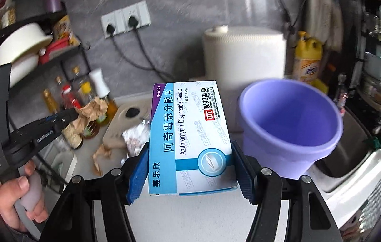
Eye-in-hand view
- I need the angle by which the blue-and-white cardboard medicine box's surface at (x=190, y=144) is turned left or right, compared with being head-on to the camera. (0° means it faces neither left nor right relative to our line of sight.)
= right by 1 degree
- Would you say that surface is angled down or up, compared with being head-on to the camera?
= up
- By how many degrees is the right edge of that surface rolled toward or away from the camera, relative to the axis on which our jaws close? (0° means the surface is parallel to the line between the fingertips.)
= away by 1 degree
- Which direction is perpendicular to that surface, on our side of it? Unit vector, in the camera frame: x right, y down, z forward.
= (0.02, -0.48, -0.88)
